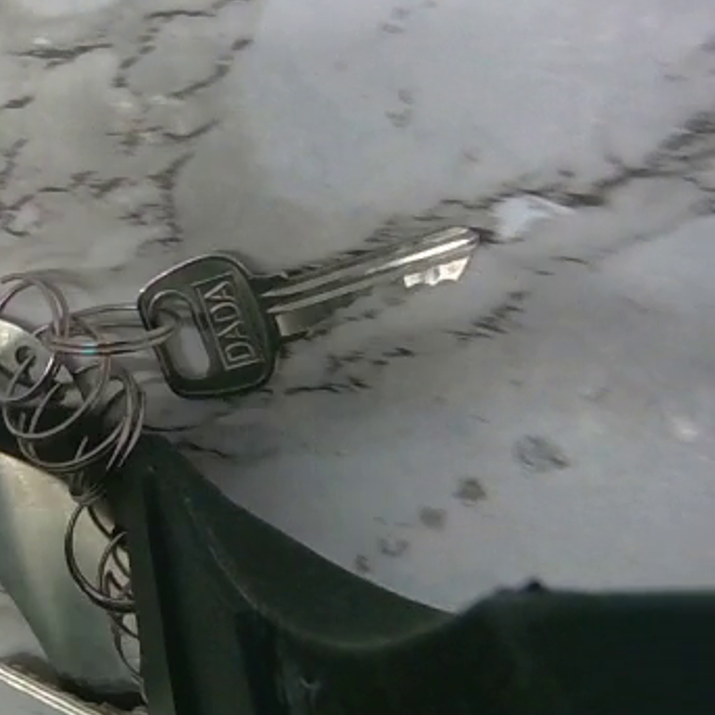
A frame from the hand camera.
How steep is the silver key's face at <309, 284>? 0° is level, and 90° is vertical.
5 deg.

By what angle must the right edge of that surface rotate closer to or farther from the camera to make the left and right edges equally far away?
Turn it 4 deg farther from the camera.

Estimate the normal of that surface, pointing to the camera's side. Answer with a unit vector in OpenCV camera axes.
x=-0.02, y=0.17, z=-0.98

